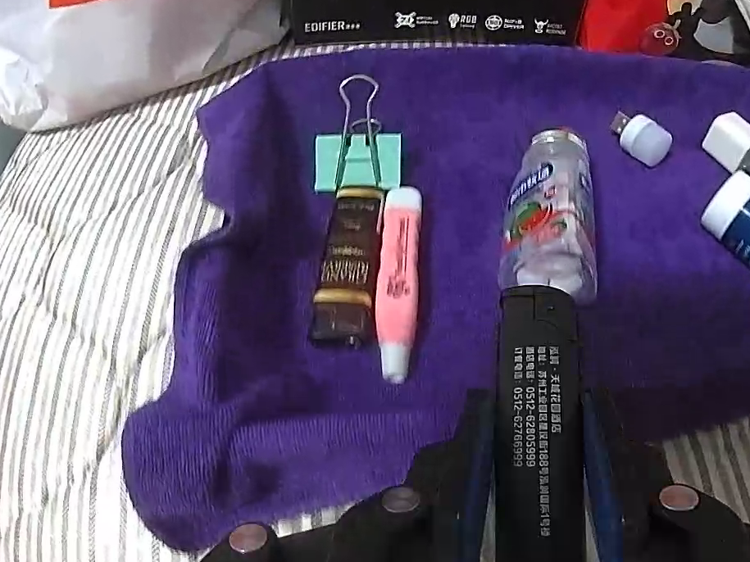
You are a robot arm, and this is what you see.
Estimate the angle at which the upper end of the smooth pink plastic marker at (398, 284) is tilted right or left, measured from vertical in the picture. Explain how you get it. Ends: upper (405, 186); lower (394, 383)
Result: 3 deg right
